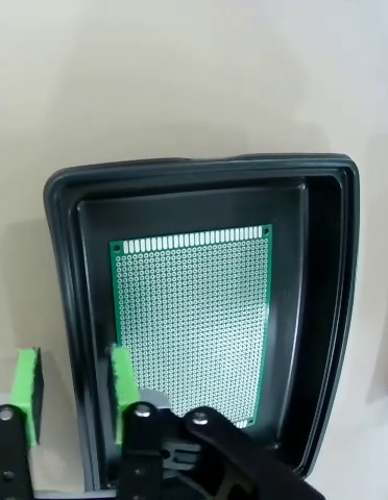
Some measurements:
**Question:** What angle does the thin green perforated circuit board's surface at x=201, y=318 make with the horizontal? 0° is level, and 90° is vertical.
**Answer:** 0 degrees

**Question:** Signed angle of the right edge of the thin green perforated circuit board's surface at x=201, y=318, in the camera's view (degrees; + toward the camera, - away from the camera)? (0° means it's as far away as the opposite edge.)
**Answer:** -24

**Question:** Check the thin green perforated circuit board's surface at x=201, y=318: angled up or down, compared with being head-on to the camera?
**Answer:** down

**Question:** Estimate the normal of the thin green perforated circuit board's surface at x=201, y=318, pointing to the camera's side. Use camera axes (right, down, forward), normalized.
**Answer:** [0.36, 0.21, -0.91]

